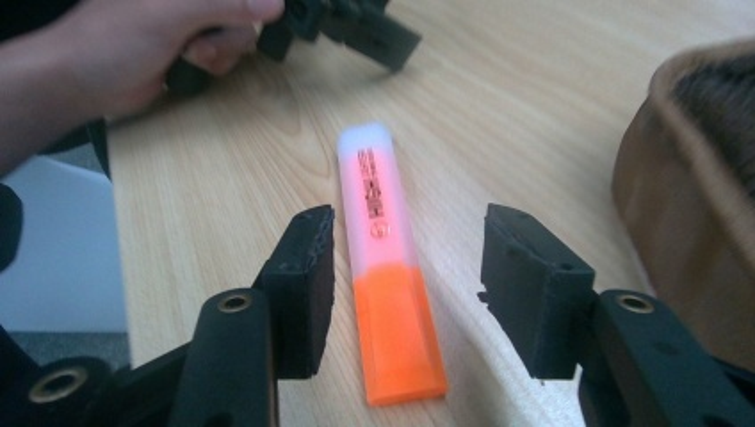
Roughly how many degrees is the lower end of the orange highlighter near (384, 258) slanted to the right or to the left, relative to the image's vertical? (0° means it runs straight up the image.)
right by 10°
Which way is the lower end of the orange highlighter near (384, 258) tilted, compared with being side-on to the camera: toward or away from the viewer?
toward
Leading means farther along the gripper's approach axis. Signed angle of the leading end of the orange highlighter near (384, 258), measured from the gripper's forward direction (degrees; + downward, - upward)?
-34
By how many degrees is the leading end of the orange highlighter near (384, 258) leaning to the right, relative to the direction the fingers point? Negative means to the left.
-10
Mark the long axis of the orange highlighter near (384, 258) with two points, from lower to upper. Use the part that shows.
(410, 400) and (359, 125)
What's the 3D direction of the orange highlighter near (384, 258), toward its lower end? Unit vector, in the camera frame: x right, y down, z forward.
(0.15, 0.78, -0.60)
